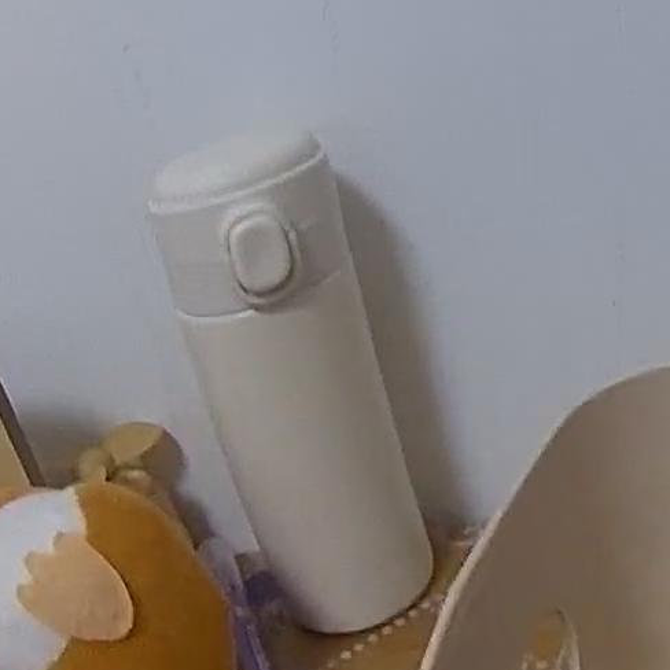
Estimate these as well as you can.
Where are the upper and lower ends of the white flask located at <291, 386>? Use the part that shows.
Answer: <223, 141> and <378, 627>
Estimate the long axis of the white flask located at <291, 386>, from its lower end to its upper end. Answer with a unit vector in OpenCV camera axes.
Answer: (-0.26, -0.88, -0.40)
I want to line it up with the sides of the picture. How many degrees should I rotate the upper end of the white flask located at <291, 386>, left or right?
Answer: turn it 18 deg right
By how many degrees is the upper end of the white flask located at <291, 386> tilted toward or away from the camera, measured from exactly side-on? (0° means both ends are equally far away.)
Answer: 27 deg toward
